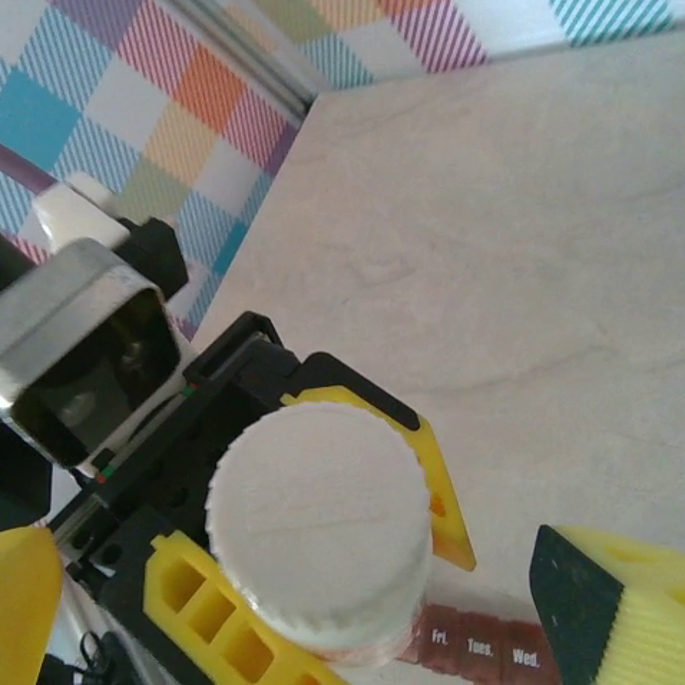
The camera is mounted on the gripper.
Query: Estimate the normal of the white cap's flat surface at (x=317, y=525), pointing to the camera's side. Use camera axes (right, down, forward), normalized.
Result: (-0.04, -0.57, -0.82)
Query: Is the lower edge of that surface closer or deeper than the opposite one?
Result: Closer.
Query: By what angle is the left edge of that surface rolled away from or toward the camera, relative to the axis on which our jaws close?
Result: Away by 6°.
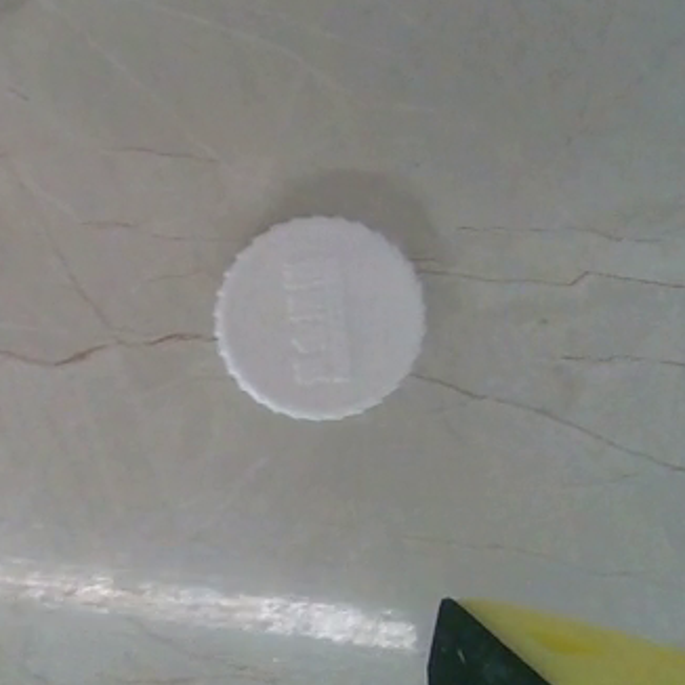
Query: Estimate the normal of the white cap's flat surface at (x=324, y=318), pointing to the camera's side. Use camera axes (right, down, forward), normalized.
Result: (0.04, 0.09, -1.00)
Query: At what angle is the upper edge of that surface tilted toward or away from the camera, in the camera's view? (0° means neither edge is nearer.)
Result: Toward by 3°.
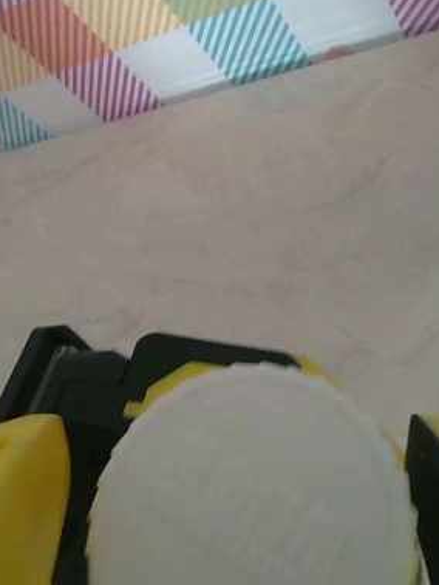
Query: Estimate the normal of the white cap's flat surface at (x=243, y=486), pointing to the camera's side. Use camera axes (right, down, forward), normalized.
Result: (-0.19, -0.54, -0.82)
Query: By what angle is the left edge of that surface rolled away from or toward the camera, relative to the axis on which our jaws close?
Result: Away by 9°.
